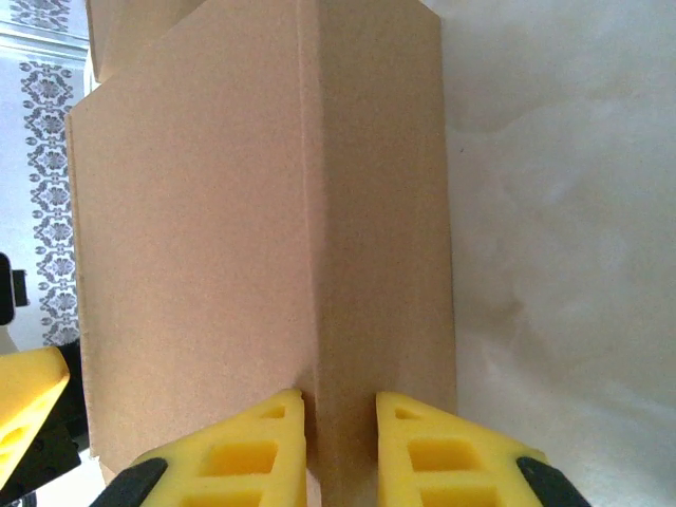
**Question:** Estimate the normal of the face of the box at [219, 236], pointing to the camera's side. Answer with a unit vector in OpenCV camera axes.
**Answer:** x=-0.67, y=0.07, z=-0.74

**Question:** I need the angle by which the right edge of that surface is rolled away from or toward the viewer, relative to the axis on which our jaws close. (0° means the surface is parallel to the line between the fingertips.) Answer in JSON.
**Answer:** {"direction": "toward", "degrees": 42}

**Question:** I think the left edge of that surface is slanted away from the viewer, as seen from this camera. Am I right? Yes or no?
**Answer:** Yes.

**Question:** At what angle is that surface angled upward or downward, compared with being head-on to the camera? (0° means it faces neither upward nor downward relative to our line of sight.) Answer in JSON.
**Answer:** {"direction": "down", "degrees": 5}

